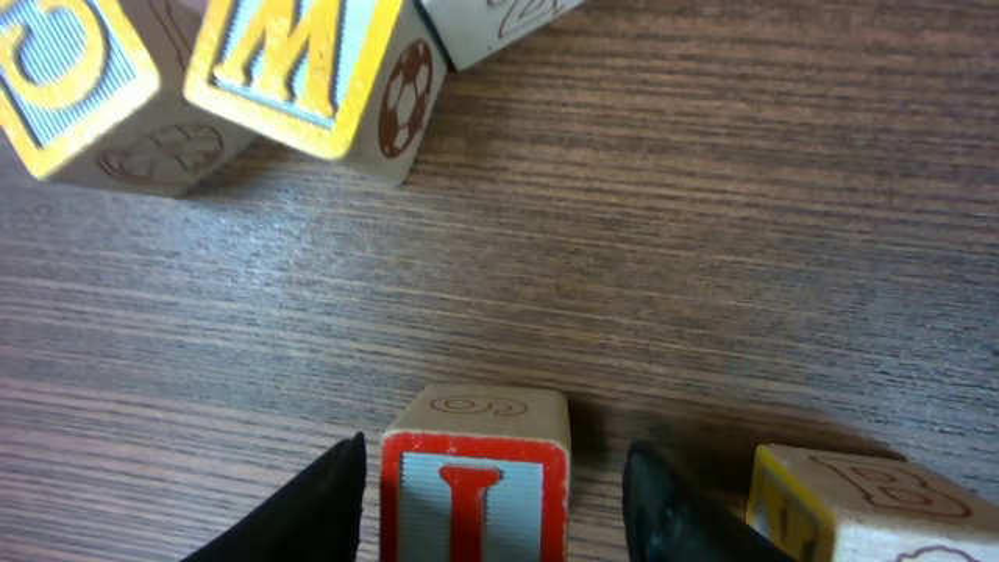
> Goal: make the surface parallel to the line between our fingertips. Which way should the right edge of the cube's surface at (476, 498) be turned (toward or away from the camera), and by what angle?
Turn it 6° away from the camera
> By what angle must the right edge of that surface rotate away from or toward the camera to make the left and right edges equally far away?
Turn it 9° away from the camera
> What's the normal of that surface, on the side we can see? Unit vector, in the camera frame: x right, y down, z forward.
x=-0.10, y=0.02, z=-0.99
